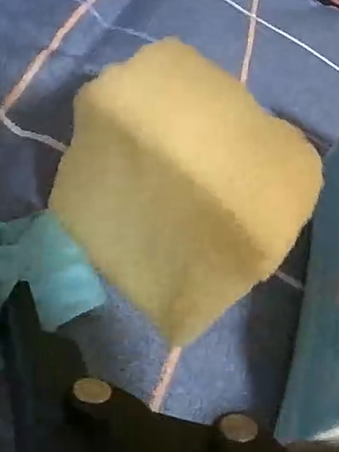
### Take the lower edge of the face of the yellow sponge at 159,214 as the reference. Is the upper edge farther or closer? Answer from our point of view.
Closer

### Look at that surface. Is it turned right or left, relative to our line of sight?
Left

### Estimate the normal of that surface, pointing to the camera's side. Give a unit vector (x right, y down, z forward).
x=-0.48, y=0.51, z=-0.71

